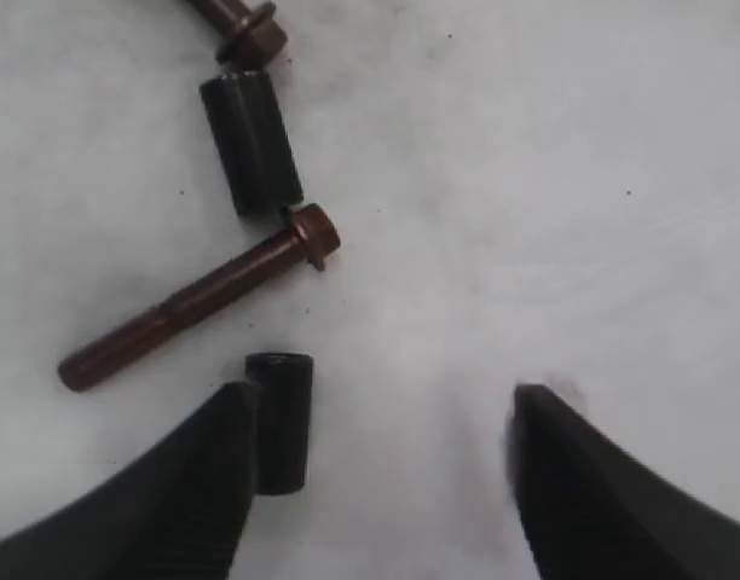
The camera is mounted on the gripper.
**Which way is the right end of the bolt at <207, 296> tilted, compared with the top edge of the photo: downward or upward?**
up

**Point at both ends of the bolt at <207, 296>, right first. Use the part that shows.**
<331, 222> and <62, 382>

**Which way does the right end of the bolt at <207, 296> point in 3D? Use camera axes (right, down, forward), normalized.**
x=0.83, y=-0.53, z=0.17

